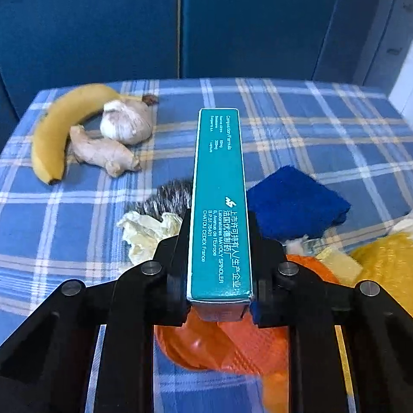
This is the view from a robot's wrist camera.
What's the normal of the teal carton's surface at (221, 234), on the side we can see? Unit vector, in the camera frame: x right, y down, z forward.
x=-0.03, y=-0.51, z=-0.86
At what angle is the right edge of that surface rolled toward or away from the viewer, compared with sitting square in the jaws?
0 degrees
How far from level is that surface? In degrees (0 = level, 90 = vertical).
4 degrees
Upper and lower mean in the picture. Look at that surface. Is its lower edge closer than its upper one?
yes
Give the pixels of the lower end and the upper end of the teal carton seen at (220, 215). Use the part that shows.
(219, 321) and (222, 108)
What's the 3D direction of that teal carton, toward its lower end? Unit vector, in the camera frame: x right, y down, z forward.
x=-0.04, y=0.86, z=-0.51
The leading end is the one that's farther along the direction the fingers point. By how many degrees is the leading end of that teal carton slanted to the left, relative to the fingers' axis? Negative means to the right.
-1
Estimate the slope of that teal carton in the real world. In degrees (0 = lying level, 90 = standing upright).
1 degree
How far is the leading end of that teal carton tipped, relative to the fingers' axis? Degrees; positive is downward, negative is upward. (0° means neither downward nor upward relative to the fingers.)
-31
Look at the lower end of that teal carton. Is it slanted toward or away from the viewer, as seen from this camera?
toward the viewer
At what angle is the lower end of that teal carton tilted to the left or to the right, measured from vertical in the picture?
1 degree to the left
